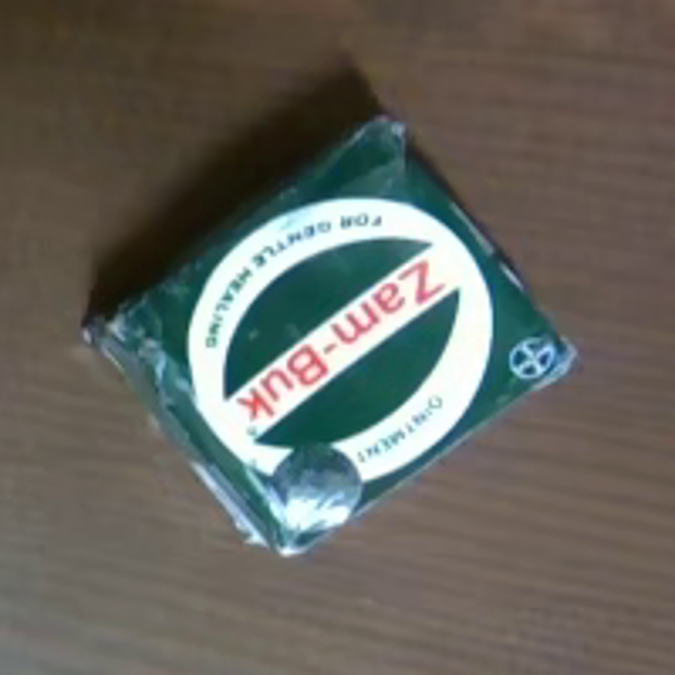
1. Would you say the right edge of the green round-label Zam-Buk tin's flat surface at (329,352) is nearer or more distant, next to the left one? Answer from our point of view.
More distant
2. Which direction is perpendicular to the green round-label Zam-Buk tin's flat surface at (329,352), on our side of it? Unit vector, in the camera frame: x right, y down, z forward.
x=0.40, y=-0.01, z=-0.91
